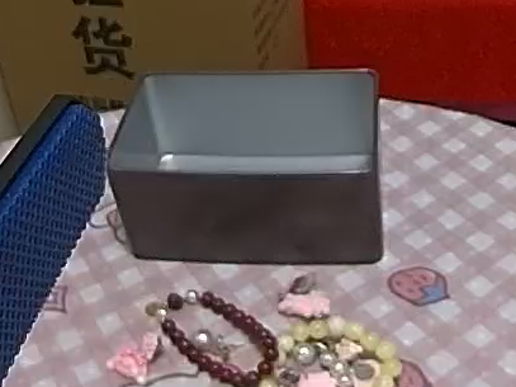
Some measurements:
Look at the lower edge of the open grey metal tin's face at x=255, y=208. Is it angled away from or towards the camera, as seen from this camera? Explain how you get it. Normal (right, down, forward): x=-0.12, y=0.67, z=-0.74
Result: away
